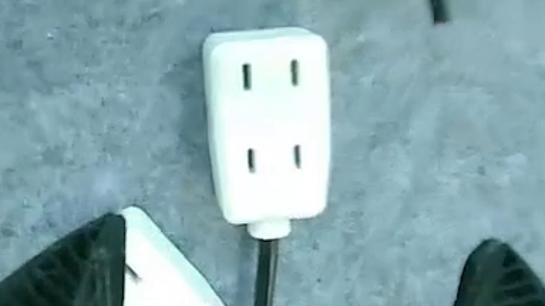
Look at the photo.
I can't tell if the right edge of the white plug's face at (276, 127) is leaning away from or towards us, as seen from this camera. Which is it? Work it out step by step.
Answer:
Normal (right, down, forward): [0.19, 0.23, -0.95]
Result: away
